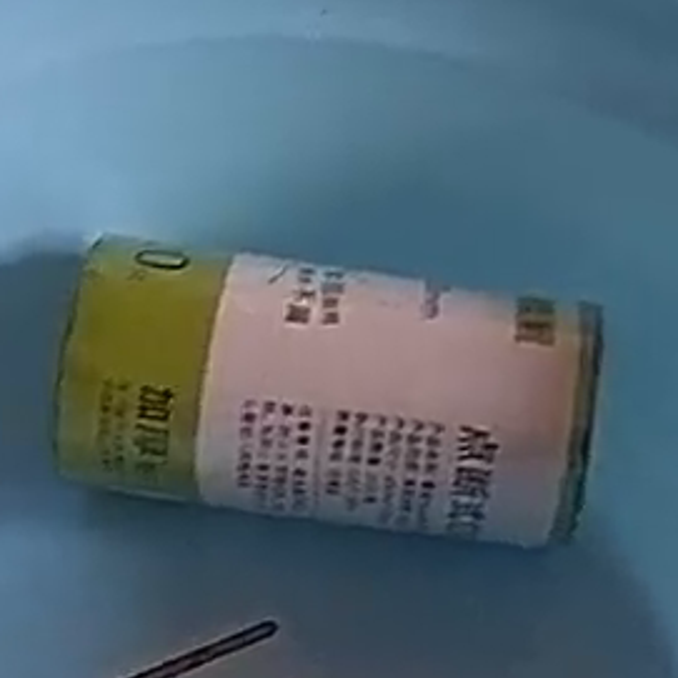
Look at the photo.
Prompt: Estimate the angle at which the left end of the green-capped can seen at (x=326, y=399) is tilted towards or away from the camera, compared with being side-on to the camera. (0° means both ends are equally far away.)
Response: 5 degrees away.

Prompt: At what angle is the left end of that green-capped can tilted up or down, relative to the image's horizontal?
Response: 8 degrees up.

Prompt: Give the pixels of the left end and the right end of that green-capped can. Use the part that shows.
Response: (x=61, y=357) and (x=592, y=436)

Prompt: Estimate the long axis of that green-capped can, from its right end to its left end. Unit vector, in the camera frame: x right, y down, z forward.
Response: [-0.99, -0.14, 0.09]

